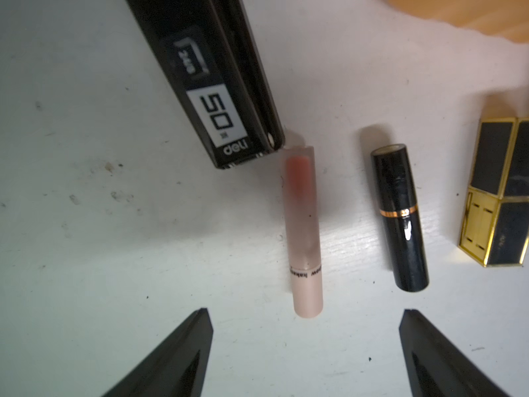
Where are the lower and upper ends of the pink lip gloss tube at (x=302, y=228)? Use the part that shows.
(x=309, y=317) and (x=296, y=146)
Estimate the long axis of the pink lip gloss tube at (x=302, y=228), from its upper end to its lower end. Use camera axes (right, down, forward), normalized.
[0.13, 0.94, 0.32]
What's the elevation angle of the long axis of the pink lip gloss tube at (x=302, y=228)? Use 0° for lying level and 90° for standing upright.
2°.
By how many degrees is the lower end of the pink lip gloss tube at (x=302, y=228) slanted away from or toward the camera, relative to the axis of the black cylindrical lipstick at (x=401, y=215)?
3° away from the camera.
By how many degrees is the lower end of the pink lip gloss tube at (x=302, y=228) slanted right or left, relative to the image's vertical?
4° right.
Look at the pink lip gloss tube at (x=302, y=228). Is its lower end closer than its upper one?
No.
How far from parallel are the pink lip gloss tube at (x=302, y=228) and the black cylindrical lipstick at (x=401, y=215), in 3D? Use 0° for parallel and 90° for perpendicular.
13°.
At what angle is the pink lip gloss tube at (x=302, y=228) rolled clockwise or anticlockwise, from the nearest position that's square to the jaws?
3° anticlockwise.
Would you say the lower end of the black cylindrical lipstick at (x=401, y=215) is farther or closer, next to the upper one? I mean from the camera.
Farther.
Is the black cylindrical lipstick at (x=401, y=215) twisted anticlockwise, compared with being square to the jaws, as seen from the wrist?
Yes.
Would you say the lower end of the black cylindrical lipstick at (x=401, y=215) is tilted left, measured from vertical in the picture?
No.
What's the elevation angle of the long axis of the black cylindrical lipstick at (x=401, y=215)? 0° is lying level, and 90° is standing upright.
0°.
